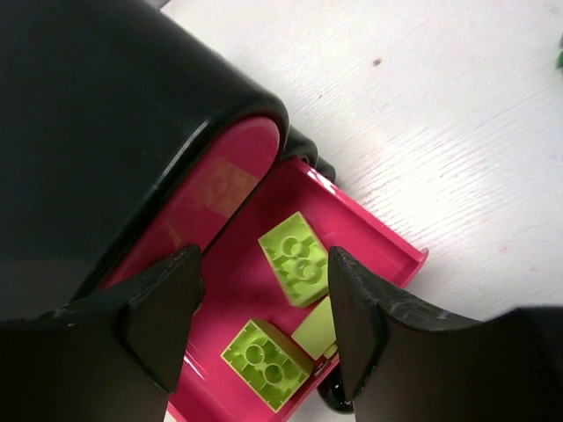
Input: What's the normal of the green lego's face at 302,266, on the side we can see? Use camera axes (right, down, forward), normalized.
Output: (-0.33, -0.21, -0.92)
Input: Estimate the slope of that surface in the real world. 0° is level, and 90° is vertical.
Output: 4°
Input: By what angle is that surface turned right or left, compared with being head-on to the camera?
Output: 16° left
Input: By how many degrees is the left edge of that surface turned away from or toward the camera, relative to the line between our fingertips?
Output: 20° away
